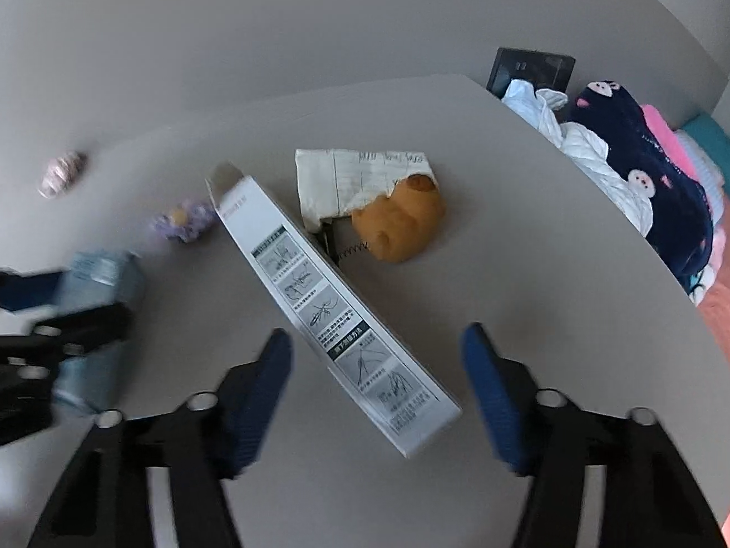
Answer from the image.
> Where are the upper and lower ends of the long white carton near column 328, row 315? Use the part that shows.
column 232, row 186 and column 434, row 436
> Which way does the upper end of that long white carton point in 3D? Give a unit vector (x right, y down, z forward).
(-0.62, -0.68, 0.38)
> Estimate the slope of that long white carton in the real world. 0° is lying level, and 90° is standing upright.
1 deg.
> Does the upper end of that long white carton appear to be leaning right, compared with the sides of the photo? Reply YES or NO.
NO
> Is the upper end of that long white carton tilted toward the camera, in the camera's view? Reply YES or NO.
NO
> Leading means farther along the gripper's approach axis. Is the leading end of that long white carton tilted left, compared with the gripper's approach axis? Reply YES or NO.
YES
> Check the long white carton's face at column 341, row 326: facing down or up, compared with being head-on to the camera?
Up.
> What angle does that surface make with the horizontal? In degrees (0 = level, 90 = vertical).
17 deg.
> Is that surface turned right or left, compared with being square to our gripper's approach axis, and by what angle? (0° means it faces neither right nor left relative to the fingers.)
10 deg left.
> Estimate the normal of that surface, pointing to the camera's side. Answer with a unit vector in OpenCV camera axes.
(-0.16, -0.37, -0.92)
